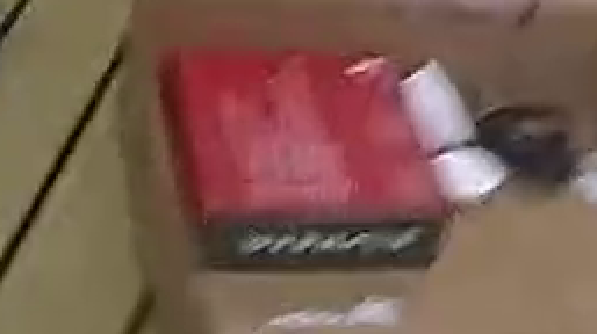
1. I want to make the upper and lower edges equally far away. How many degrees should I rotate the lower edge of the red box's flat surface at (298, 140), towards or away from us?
Turn it away from us by 51°
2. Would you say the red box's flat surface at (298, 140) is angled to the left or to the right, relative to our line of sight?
Right
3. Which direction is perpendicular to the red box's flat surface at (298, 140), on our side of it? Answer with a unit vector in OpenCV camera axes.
(0.20, -0.74, -0.64)
